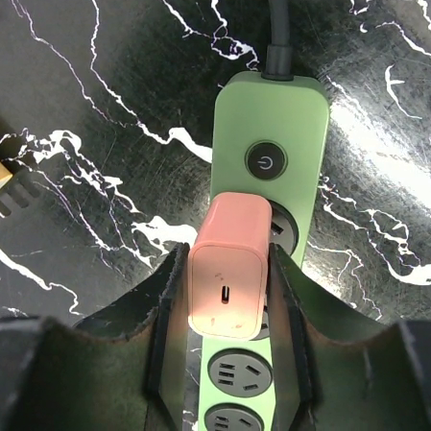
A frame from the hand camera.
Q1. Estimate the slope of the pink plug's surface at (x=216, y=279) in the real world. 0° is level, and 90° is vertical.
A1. 6 deg.

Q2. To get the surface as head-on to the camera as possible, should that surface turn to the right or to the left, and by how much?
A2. Turn it 11 deg right.

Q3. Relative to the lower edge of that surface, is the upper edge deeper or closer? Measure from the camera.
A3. Closer.

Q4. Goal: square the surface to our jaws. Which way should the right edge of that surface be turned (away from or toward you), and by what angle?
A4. Turn it 7 deg away from me.

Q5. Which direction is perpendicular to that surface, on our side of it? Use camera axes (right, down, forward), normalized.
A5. x=-0.16, y=0.35, z=-0.92

